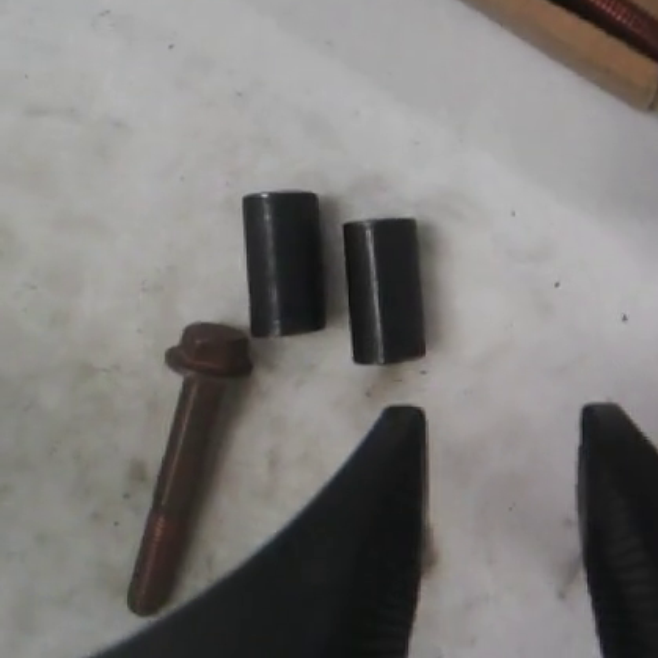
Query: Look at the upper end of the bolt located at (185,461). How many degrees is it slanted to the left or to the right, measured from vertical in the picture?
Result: 14 degrees to the right
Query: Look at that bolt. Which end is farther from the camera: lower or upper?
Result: the lower end
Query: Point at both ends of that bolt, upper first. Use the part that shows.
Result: (219,324) and (146,615)
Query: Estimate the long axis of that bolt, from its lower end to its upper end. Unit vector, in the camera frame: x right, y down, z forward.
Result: (0.24, -0.92, -0.33)
